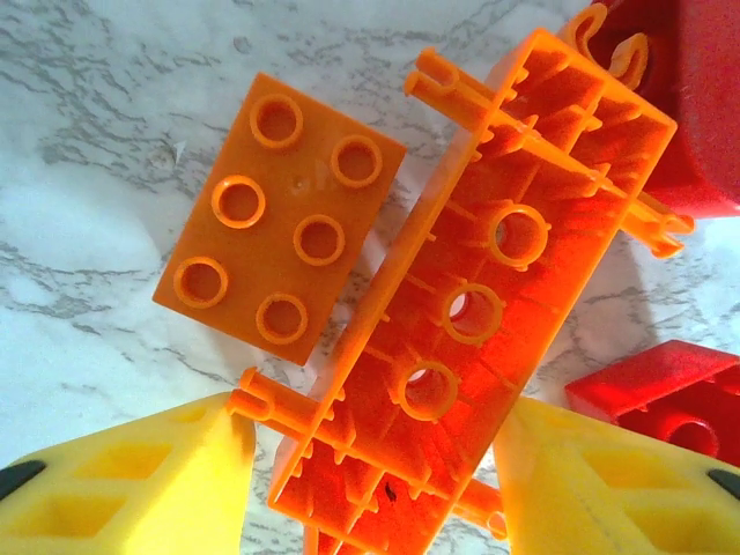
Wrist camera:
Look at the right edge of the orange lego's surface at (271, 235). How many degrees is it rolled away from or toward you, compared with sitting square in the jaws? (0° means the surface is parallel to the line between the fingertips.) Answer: Away from me by 6°
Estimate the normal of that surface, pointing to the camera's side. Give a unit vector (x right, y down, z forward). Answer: (0.09, 0.09, -0.99)
